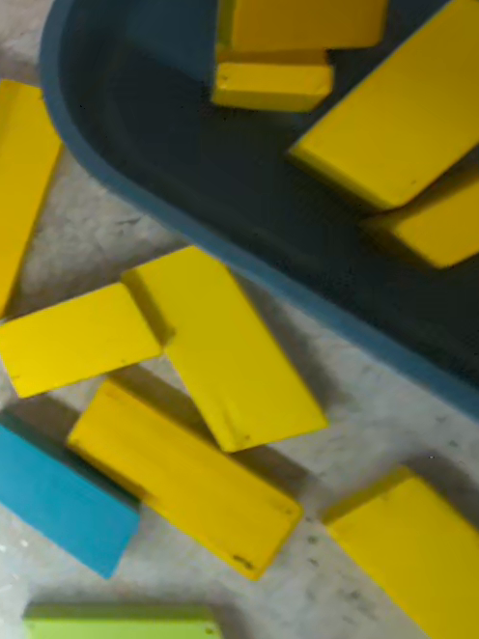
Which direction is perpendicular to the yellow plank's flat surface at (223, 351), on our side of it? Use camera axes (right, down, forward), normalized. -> [0.10, 0.03, -0.99]
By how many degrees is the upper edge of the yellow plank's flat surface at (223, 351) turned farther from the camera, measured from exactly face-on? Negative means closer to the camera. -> -4
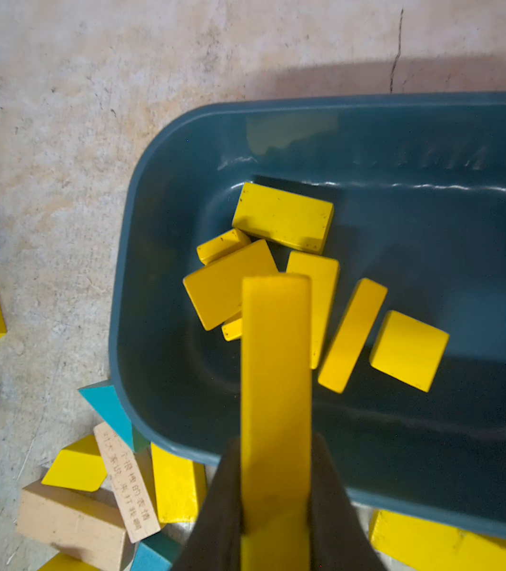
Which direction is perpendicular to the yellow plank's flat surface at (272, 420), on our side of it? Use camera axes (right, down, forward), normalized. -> [0.07, -0.08, -0.99]
